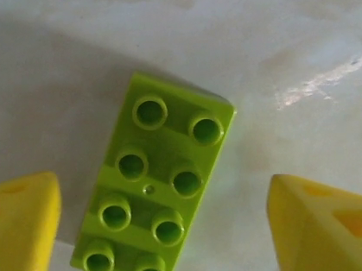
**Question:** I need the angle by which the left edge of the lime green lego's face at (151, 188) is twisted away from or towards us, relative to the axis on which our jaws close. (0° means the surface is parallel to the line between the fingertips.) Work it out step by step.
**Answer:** Normal (right, down, forward): x=0.06, y=0.32, z=-0.95
Line between the fingertips: x=1.00, y=0.00, z=0.05
Result: 1° towards us.

